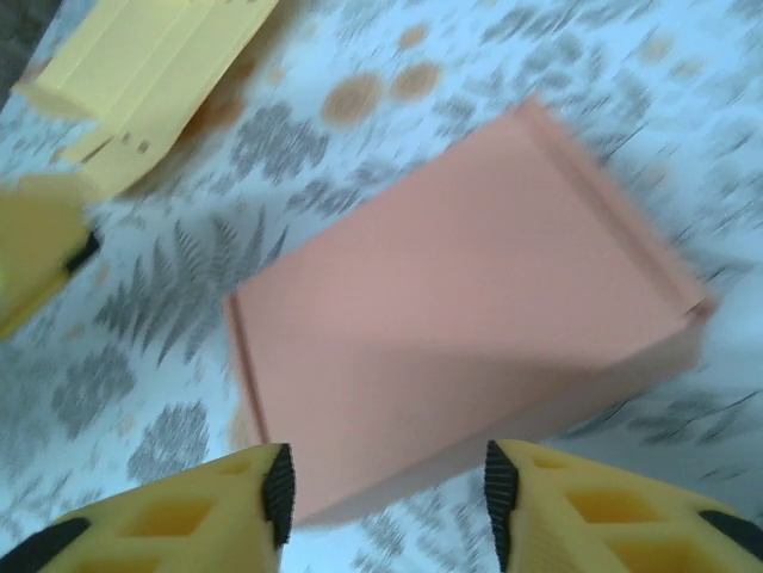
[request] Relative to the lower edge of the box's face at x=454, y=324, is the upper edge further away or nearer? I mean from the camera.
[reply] further away
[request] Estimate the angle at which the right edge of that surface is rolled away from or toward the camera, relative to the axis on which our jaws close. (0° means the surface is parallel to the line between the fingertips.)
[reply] toward the camera by 25°
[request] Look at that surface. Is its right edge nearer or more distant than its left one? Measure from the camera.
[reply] nearer
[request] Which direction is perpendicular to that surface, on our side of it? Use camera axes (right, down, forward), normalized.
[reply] x=-0.44, y=-0.36, z=-0.82
